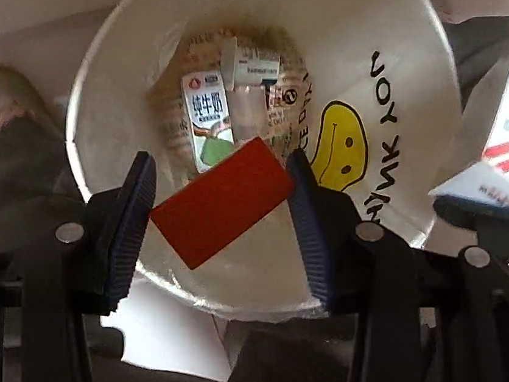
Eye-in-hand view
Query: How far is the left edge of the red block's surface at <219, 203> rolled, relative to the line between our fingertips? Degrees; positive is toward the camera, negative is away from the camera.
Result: 5
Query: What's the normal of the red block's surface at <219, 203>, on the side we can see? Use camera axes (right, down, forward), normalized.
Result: (0.19, -0.10, -0.98)
